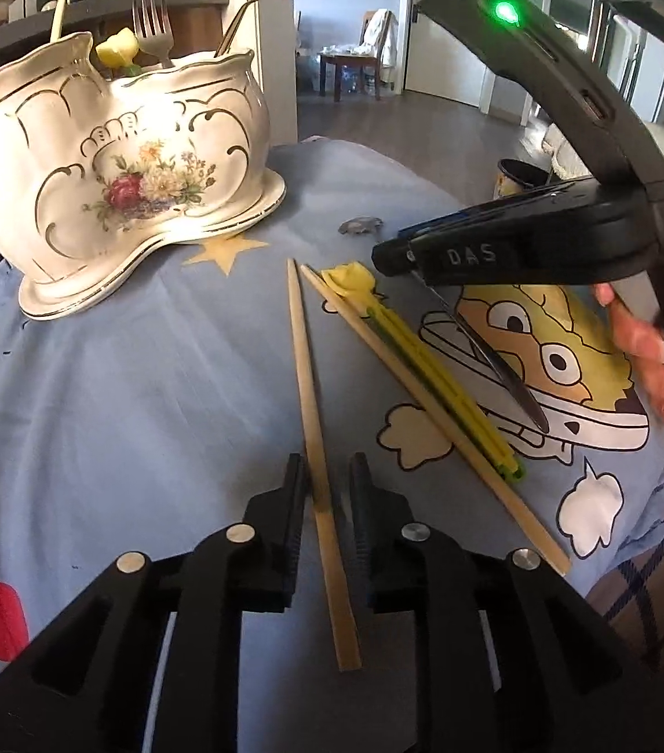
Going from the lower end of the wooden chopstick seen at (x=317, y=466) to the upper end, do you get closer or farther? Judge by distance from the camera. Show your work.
Ends: upper (x=289, y=258); lower (x=349, y=670)
Axis, lower to upper (right, down, forward): (-0.15, -0.83, 0.54)
Result: farther
